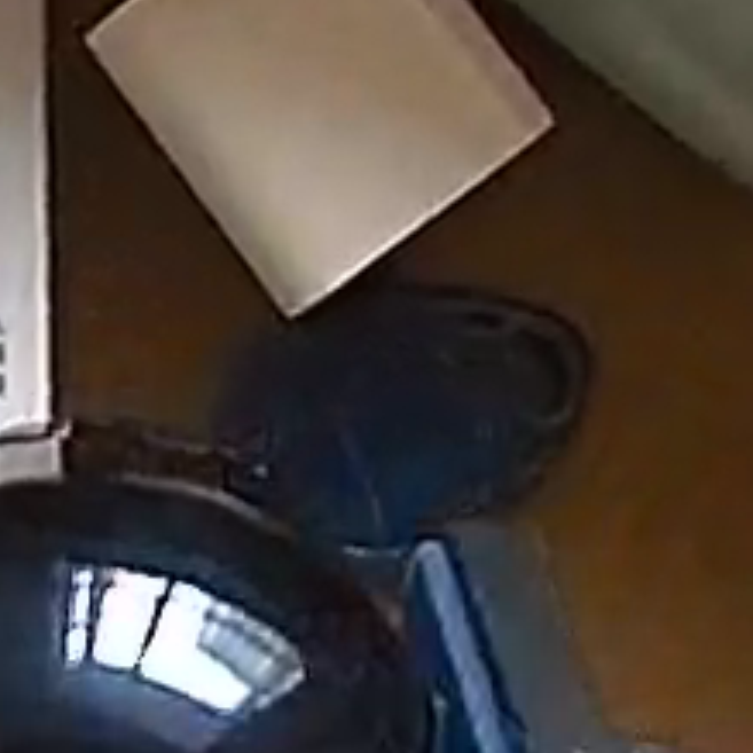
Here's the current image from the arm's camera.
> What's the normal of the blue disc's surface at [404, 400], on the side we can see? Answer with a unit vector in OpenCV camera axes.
[0.08, 0.09, -0.99]
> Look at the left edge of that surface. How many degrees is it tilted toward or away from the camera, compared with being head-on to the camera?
toward by 6 degrees
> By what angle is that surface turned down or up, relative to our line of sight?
down by 6 degrees
